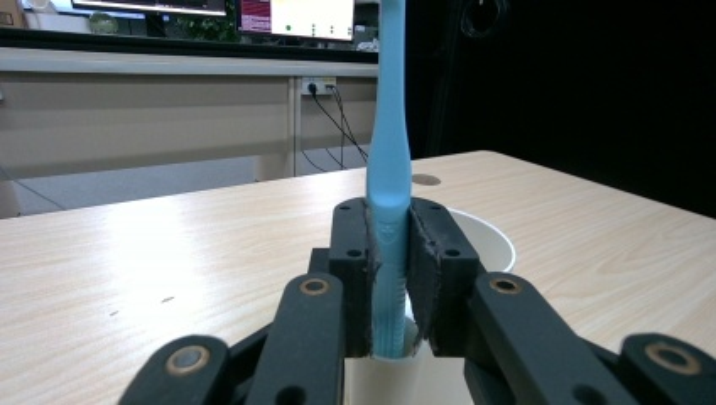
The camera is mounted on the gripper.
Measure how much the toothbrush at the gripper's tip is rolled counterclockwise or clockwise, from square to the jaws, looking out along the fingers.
1 degree counterclockwise
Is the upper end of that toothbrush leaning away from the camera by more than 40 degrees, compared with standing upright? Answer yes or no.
no
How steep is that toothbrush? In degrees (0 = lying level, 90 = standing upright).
71 degrees
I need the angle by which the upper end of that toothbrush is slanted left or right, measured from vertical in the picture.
0 degrees
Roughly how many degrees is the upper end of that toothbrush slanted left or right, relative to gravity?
7 degrees left
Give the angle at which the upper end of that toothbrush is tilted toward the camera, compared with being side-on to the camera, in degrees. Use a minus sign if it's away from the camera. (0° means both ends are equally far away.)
3
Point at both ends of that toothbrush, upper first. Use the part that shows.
(390, 0) and (390, 357)
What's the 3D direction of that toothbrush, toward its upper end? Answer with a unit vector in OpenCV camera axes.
x=-0.01, y=-1.00, z=-0.10
